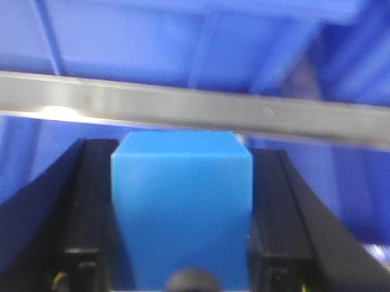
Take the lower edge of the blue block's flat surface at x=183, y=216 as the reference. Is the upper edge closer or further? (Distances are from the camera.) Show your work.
Normal (right, down, forward): x=0.10, y=0.31, z=-0.95
Result: closer
